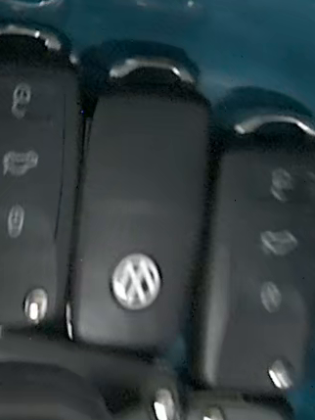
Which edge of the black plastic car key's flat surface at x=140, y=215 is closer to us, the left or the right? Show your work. Normal (right, down, forward): [0.40, 0.16, -0.90]
Result: Left.
